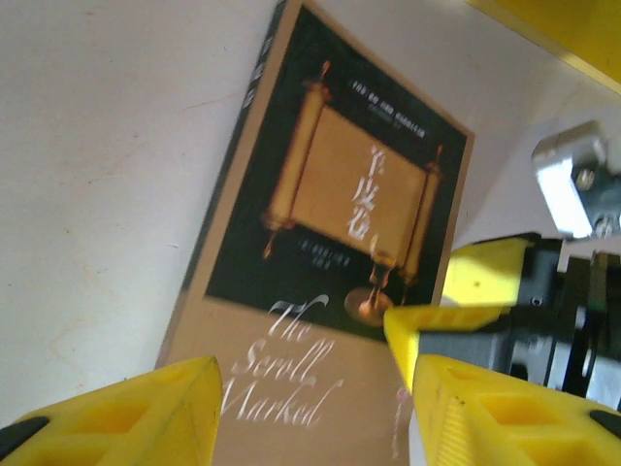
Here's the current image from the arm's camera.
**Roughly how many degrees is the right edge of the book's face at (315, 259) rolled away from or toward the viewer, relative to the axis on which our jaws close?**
Away by 36 deg

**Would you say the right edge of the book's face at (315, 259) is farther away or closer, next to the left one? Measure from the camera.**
Farther away

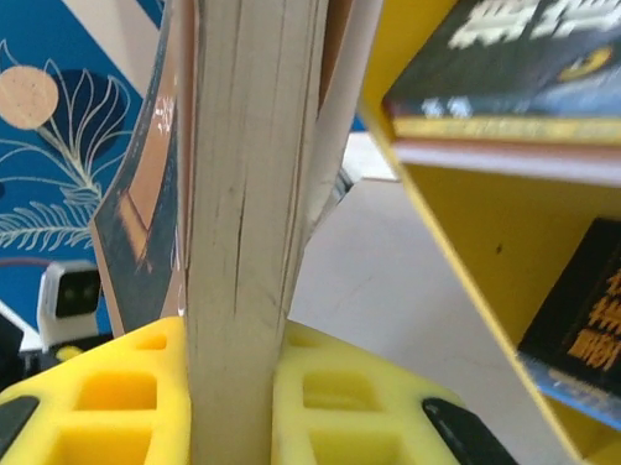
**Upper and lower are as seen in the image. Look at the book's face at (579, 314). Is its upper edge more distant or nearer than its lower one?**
More distant

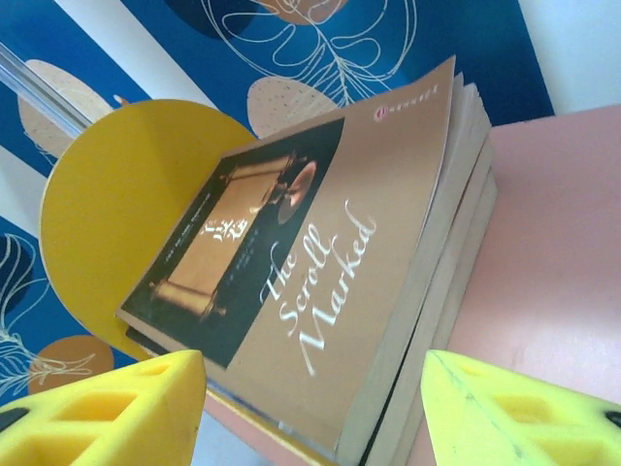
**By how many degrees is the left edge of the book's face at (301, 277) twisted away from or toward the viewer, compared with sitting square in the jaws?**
Away by 39 deg

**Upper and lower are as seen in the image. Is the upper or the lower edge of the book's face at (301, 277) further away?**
Upper

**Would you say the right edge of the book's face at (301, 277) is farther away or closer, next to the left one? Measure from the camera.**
Closer

